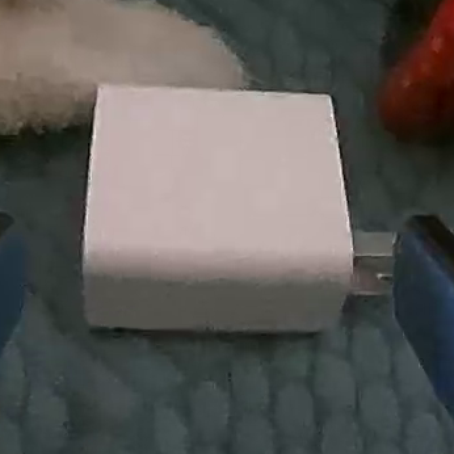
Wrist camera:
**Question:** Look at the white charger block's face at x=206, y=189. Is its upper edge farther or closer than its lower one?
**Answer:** Farther

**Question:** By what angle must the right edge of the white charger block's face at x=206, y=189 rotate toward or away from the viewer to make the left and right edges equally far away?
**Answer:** Turn it toward the viewer by 7°

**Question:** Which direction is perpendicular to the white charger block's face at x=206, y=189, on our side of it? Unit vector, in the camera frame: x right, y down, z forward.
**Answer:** (0.12, -0.54, -0.83)

